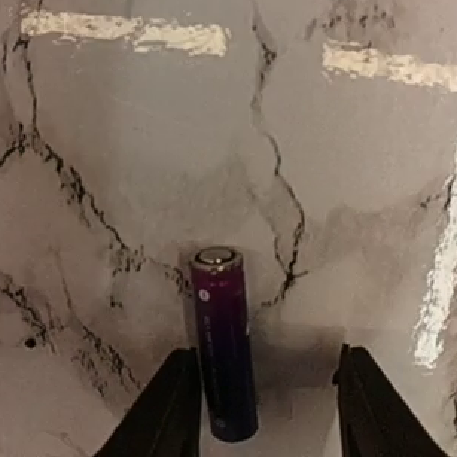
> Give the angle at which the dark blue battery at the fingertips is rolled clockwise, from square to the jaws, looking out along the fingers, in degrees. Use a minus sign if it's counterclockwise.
-1
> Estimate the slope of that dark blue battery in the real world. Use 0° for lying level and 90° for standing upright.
1 degree.
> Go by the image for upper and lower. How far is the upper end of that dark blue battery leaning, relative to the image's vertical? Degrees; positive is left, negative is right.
5
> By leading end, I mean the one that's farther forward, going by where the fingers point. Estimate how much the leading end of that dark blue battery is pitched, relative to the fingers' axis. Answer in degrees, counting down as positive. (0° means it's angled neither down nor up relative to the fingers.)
-72
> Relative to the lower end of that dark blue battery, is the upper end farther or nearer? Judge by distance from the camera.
Nearer.
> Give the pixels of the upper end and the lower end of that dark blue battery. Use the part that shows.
<219, 247> and <234, 441>
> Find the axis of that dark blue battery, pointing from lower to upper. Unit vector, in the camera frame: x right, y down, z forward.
(-0.05, -0.94, -0.32)
